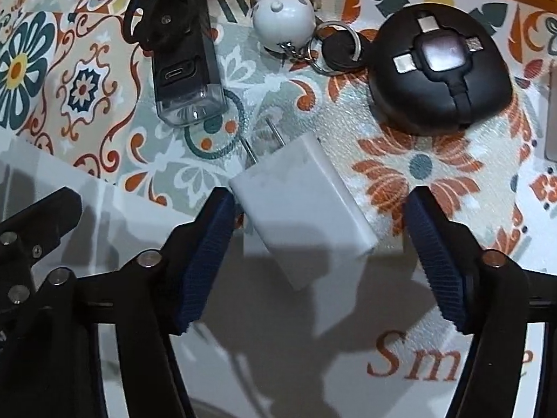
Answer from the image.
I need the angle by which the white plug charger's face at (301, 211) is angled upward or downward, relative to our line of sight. 3 deg down
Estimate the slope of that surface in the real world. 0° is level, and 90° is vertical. 2 deg
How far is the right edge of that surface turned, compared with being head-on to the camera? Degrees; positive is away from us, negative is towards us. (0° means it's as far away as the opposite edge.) -8
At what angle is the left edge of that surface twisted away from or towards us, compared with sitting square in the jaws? 5 deg away
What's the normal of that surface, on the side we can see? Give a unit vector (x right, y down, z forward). [-0.21, 0.04, -0.98]
